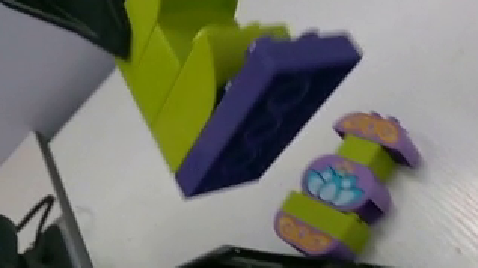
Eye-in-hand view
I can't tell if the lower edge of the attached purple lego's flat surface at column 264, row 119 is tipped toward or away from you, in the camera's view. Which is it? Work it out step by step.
Normal (right, down, forward): [0.42, 0.78, -0.47]
Result: away from me
